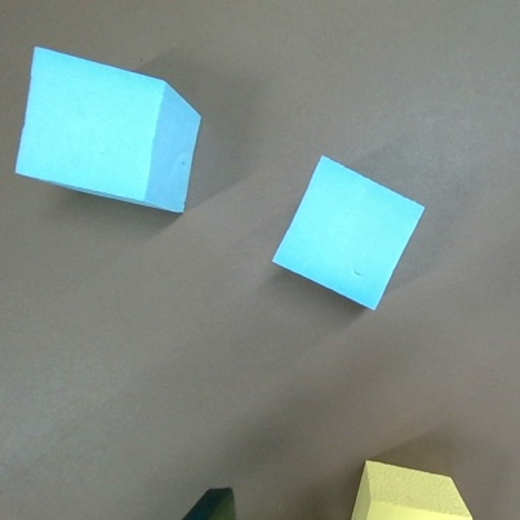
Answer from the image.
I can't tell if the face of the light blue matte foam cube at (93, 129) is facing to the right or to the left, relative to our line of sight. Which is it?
To the left
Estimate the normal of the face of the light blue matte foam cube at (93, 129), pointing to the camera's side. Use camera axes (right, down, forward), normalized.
(-0.17, 0.02, -0.99)
